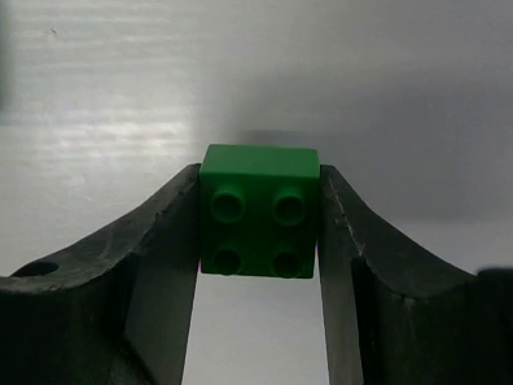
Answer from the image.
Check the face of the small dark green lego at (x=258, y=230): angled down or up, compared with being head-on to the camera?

Down

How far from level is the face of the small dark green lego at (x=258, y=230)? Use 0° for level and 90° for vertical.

3°

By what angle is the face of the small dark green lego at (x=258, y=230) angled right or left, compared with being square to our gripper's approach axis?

1° left

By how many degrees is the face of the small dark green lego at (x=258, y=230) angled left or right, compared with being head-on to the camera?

4° left

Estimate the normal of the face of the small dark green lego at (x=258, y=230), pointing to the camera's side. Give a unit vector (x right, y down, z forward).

(-0.06, 0.38, -0.92)

